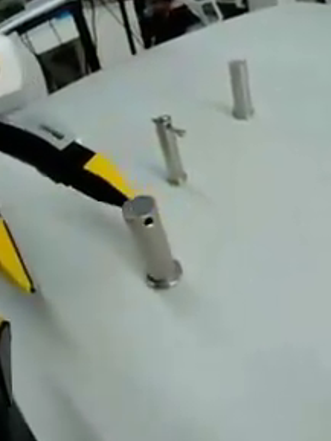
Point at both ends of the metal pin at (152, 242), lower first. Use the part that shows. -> (169, 287) and (135, 197)
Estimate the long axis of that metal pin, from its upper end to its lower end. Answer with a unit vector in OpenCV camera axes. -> (0.23, 0.73, 0.64)
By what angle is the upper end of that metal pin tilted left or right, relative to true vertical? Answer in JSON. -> {"direction": "none", "degrees": 0}
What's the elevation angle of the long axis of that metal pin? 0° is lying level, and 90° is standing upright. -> 86°
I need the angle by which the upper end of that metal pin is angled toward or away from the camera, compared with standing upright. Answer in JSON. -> {"direction": "away", "degrees": 4}
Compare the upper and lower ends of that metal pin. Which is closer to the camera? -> upper
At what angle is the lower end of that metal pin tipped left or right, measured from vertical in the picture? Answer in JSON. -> {"direction": "right", "degrees": 21}
